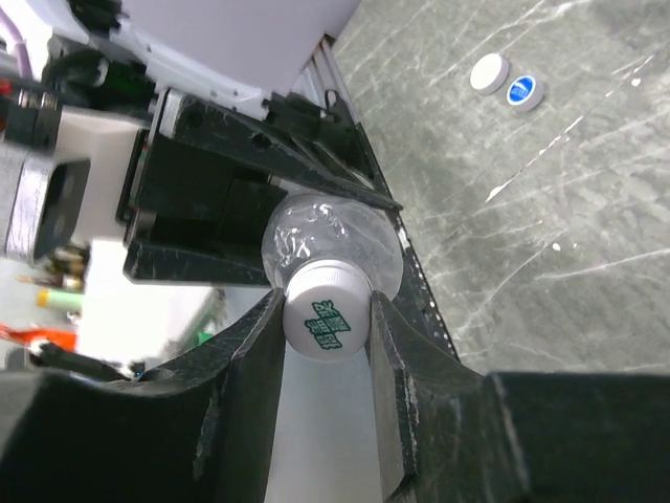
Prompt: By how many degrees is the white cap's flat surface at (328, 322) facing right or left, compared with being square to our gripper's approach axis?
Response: Right by 2 degrees

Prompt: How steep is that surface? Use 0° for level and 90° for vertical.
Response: 63 degrees

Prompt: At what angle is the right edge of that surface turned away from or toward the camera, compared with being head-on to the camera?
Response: Toward the camera by 1 degree

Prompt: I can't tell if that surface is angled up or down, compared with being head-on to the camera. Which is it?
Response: Down

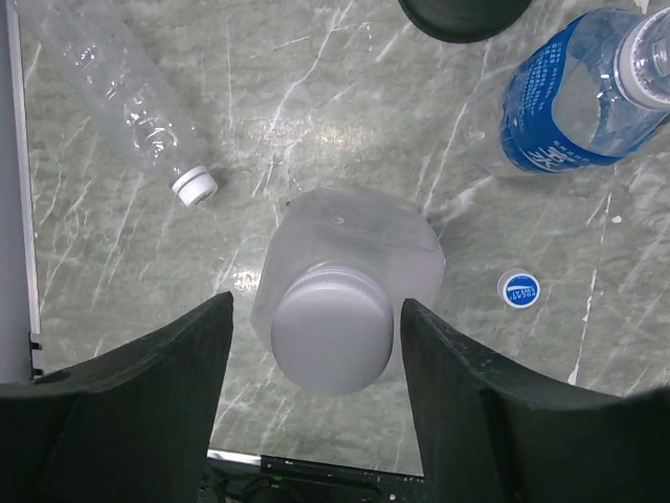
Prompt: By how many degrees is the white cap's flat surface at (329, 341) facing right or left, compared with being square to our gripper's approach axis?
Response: Left by 5 degrees

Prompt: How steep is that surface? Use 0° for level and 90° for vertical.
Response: 2 degrees

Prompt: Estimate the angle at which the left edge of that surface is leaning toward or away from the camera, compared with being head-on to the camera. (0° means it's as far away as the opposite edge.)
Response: Away from the camera by 6 degrees

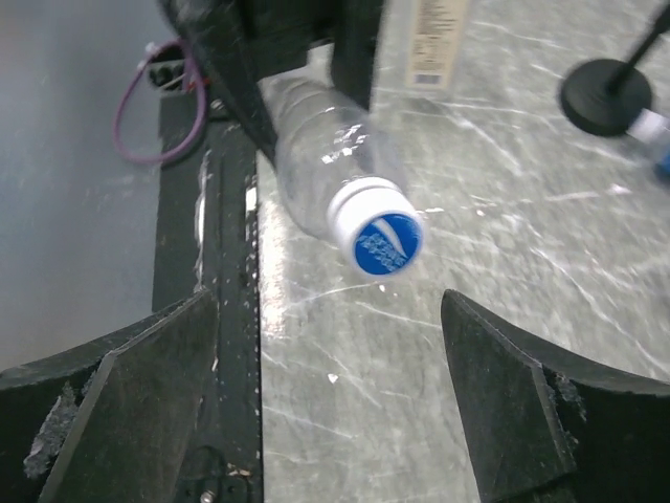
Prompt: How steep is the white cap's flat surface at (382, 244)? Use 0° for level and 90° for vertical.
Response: 50 degrees

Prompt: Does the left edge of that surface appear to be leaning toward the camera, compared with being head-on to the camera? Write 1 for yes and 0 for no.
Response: 1

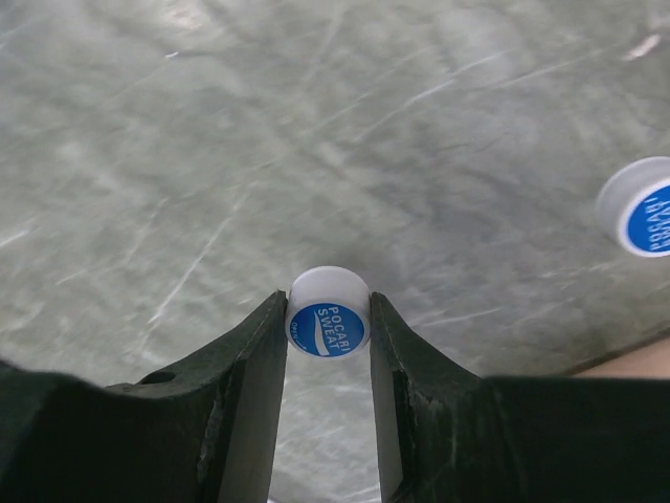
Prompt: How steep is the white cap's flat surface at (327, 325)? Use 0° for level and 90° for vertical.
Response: 4 degrees

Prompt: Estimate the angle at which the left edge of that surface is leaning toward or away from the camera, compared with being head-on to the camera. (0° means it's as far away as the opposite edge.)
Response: Away from the camera by 2 degrees

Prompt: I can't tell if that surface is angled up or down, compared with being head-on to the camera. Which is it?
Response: Down

